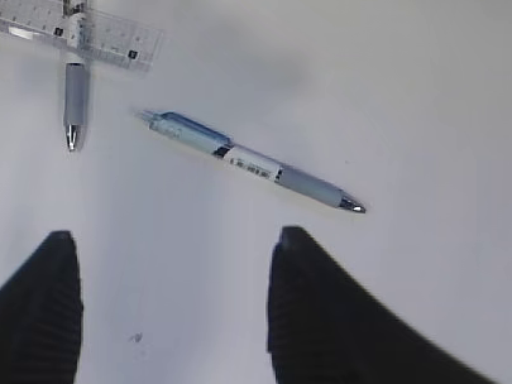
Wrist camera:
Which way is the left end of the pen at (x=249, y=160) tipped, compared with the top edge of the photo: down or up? Up.
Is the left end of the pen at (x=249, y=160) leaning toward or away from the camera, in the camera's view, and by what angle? 1 degree toward the camera.
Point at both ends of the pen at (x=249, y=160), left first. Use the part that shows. (x=140, y=112) and (x=365, y=211)
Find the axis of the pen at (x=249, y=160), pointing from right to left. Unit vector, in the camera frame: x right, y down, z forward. [-0.91, -0.40, -0.04]
